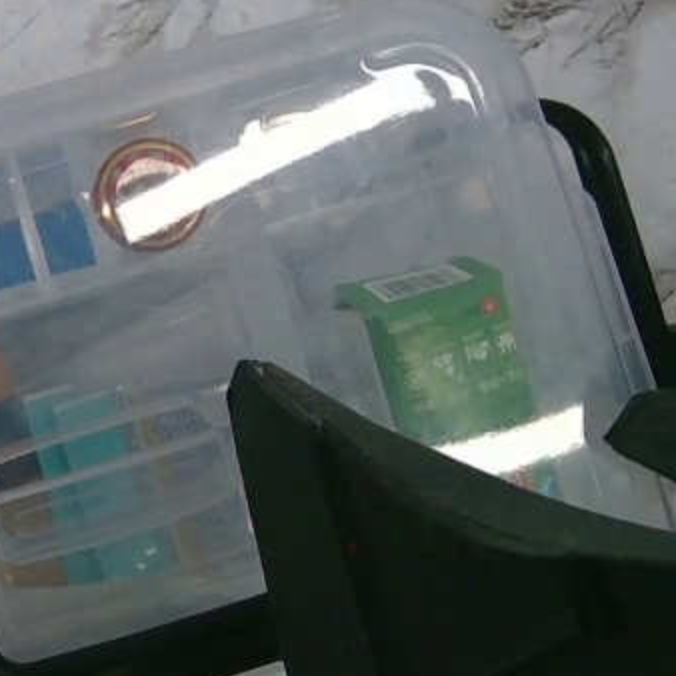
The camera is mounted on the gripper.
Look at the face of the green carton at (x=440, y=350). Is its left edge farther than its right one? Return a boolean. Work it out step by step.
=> Normal (right, down, forward): x=0.36, y=0.03, z=-0.93
Result: false
